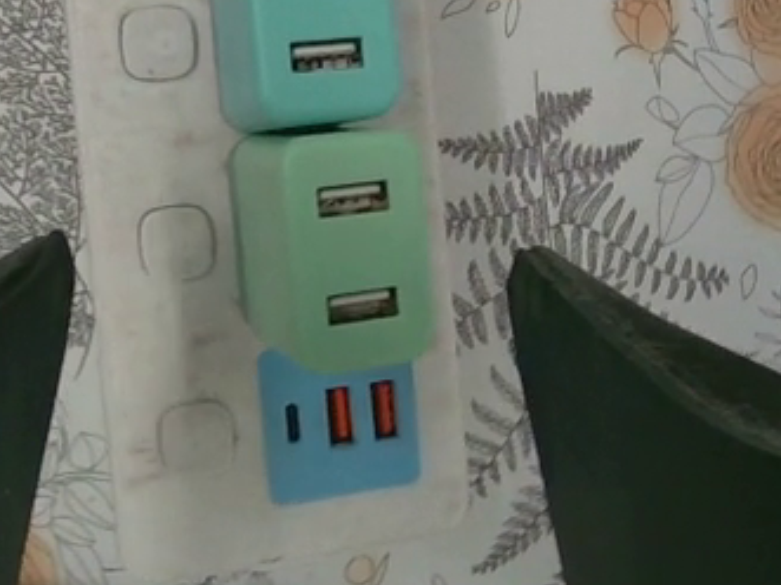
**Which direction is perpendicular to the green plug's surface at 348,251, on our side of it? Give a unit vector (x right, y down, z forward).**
[0.30, 0.15, -0.94]

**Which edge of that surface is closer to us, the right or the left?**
left

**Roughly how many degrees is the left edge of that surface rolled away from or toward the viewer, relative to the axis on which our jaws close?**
toward by 12 deg

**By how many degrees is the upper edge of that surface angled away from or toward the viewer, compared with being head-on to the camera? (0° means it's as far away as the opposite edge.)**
toward by 6 deg

